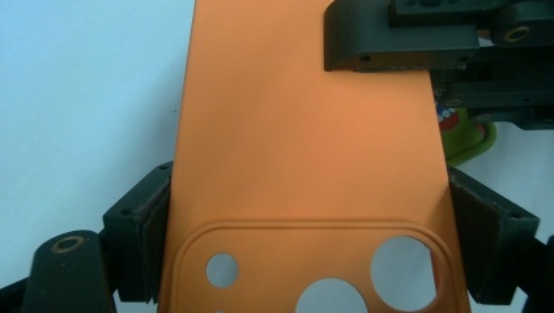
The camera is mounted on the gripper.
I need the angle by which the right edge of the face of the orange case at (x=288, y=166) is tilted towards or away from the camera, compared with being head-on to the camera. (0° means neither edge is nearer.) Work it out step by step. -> Normal (right, down, forward): (0.00, -0.26, -0.97)
Result: Away from the camera by 2 degrees
